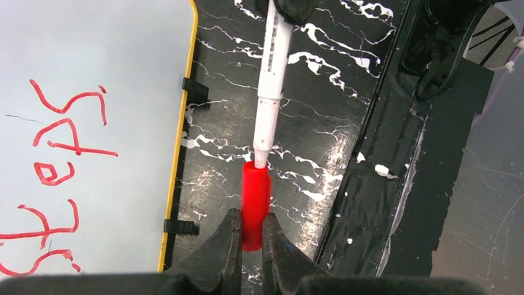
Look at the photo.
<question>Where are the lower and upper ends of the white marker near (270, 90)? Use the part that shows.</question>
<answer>(260, 168) and (282, 1)</answer>
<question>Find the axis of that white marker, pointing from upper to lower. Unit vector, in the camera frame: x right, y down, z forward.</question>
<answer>(-0.12, 0.92, 0.37)</answer>
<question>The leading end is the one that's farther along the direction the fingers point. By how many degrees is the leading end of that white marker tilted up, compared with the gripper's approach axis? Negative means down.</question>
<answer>68</answer>
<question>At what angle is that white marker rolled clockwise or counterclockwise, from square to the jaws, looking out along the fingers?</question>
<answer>7 degrees clockwise</answer>
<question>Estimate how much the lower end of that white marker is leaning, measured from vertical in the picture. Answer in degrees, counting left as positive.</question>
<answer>8</answer>
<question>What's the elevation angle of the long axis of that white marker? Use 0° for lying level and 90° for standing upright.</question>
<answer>38 degrees</answer>
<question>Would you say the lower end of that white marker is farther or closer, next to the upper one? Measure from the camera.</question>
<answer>farther</answer>
